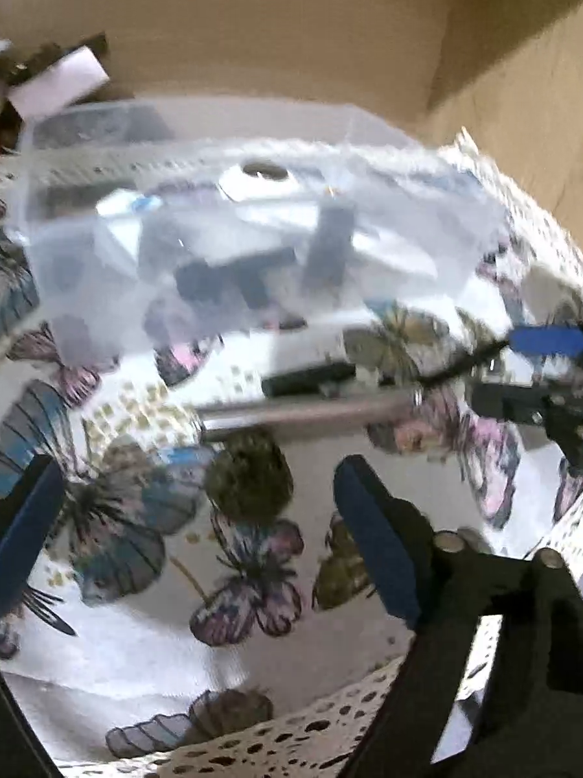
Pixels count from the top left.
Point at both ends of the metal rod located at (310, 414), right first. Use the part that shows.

(423, 401) and (195, 422)

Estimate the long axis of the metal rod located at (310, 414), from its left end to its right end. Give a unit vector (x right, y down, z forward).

[0.92, -0.05, 0.38]

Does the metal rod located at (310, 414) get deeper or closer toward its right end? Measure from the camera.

Deeper

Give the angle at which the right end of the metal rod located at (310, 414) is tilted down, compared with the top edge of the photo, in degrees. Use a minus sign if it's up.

-5

